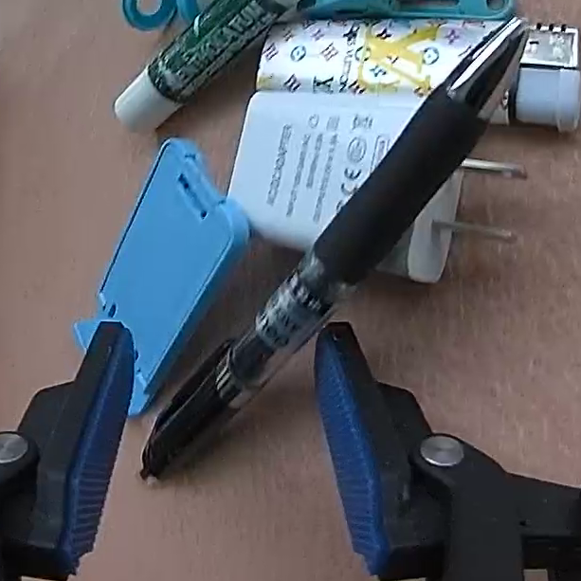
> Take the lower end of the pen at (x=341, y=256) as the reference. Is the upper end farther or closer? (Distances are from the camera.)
Closer
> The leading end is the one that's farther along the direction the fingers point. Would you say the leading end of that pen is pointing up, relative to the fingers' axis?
No
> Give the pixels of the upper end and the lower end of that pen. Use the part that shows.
(x=526, y=23) and (x=137, y=473)
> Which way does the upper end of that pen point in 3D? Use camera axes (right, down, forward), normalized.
x=0.55, y=-0.64, z=-0.54
